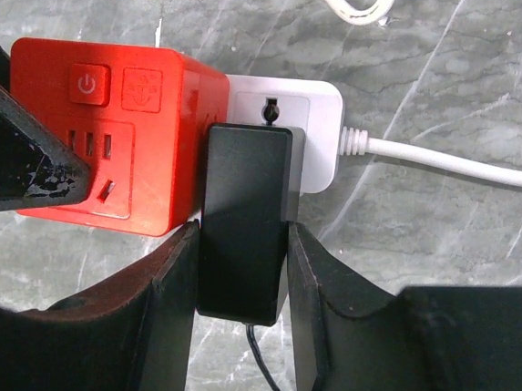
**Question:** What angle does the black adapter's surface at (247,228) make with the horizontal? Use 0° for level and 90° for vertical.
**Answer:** 7°.

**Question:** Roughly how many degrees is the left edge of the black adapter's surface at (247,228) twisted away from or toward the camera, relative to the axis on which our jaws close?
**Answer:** 6° away from the camera.

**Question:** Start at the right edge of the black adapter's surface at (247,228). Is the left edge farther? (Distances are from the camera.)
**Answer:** Yes.

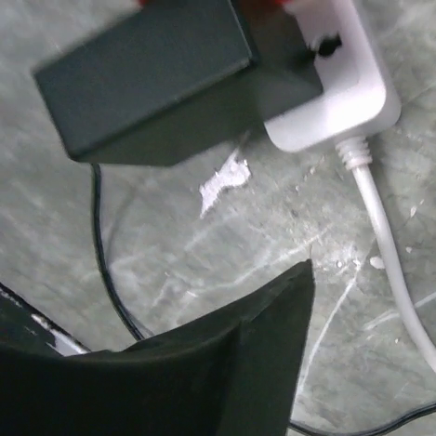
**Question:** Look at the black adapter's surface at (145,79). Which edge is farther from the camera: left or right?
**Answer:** The left edge.

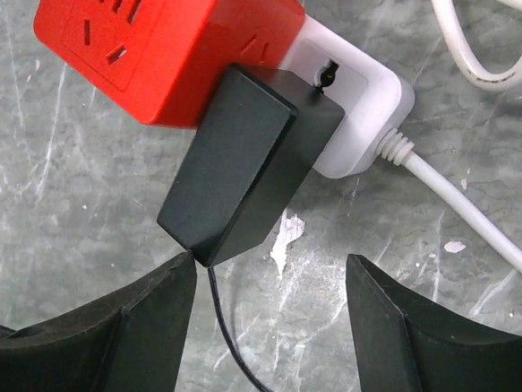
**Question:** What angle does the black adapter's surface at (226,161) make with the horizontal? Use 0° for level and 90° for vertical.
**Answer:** 2°.

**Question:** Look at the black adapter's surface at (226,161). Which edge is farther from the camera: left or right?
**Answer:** The left edge.

